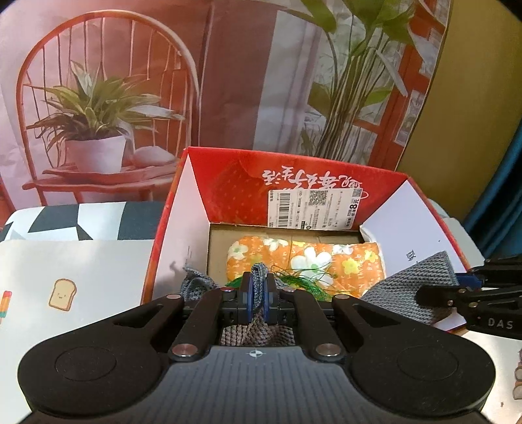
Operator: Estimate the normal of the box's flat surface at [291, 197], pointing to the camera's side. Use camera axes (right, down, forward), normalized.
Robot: x=0.07, y=0.63, z=-0.77
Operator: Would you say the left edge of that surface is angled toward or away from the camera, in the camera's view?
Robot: Toward
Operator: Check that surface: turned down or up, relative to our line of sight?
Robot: Down
